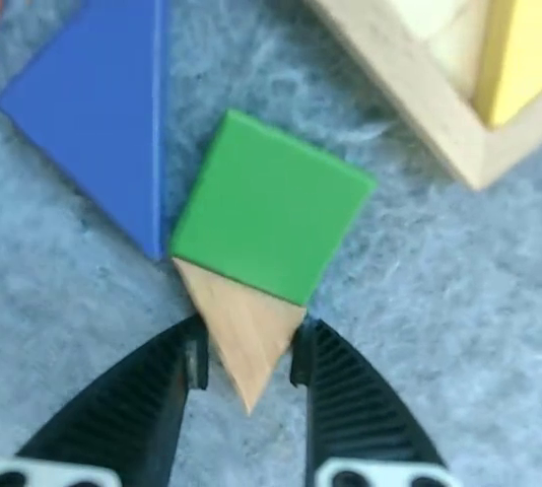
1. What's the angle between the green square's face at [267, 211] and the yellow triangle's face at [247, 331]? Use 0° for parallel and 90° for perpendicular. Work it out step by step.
Normal (right, down, forward): x=0.05, y=0.34, z=-0.94
Other normal: x=0.03, y=0.40, z=-0.92
Result: 4 degrees
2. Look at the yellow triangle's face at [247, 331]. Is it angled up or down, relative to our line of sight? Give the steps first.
Normal (right, down, forward): x=0.03, y=0.40, z=-0.92
Result: down
